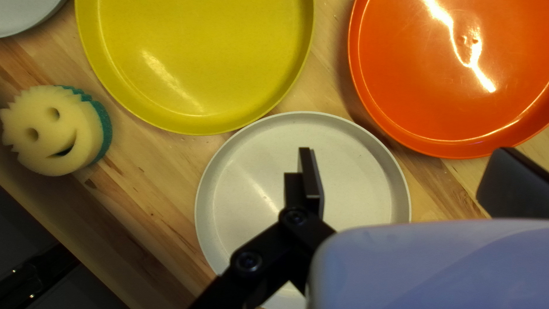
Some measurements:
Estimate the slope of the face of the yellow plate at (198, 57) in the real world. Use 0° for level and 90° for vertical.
1 degree.
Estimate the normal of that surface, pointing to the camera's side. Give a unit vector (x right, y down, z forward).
x=-0.05, y=0.17, z=-0.98
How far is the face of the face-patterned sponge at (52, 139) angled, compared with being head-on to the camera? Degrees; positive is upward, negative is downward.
-11
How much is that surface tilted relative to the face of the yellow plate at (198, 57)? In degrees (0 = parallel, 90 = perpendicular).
1 degree.
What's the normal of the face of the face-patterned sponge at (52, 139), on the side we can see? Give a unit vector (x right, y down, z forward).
x=-0.05, y=0.18, z=-0.98
